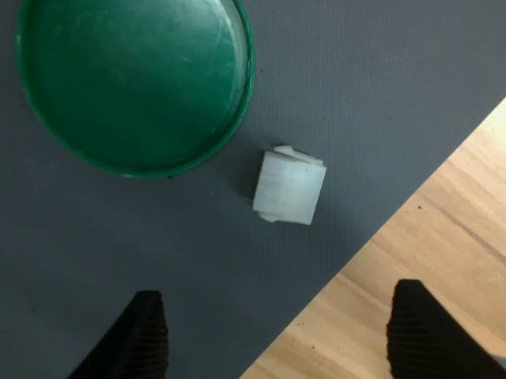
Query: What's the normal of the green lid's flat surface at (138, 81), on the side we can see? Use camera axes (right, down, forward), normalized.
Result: x=-0.02, y=0.26, z=-0.97
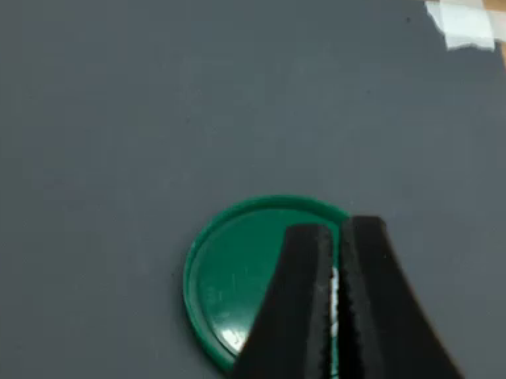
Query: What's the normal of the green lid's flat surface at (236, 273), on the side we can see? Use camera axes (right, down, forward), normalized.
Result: x=0.11, y=-0.64, z=-0.76
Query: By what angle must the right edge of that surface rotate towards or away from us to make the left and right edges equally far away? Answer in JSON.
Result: {"turn": "towards", "degrees": 7}
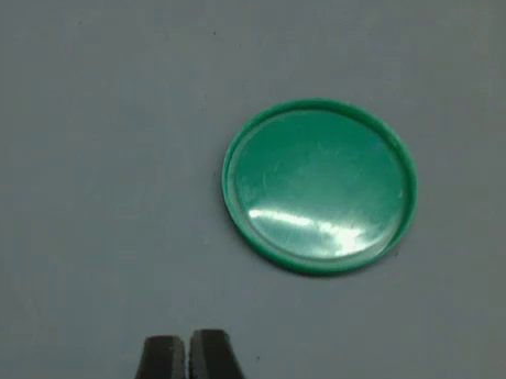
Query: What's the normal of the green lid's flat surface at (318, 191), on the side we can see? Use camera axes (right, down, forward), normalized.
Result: x=0.02, y=-0.46, z=-0.89
